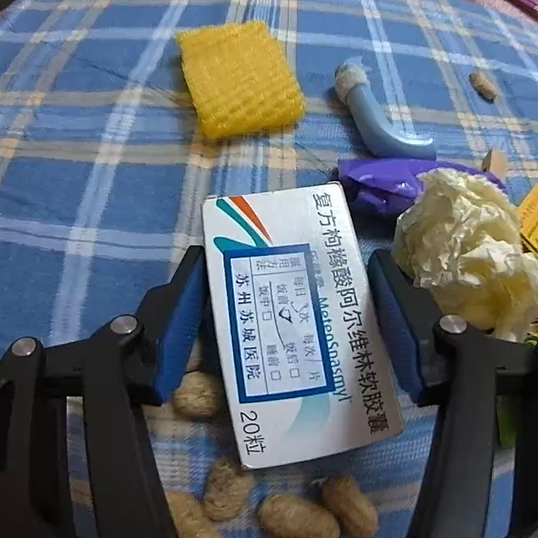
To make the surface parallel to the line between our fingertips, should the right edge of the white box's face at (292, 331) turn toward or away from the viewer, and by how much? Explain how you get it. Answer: Normal (right, down, forward): x=0.04, y=-0.31, z=-0.95
Line between the fingertips: x=1.00, y=0.01, z=-0.05
Result: turn it 5° toward the viewer
